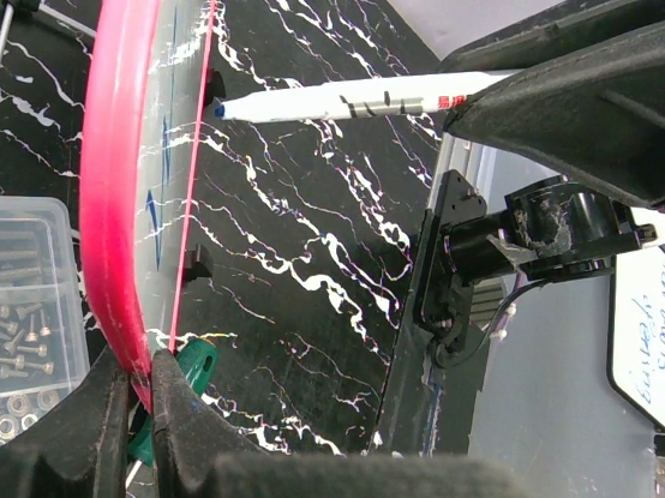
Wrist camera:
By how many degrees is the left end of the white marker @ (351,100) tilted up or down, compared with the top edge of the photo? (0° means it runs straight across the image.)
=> down by 6 degrees
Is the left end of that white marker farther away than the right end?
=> no
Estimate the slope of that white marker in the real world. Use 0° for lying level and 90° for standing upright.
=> 27 degrees
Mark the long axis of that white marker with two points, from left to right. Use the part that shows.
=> (215,113) and (515,84)
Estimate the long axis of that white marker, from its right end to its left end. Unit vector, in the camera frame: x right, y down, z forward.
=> [-0.91, 0.10, -0.40]
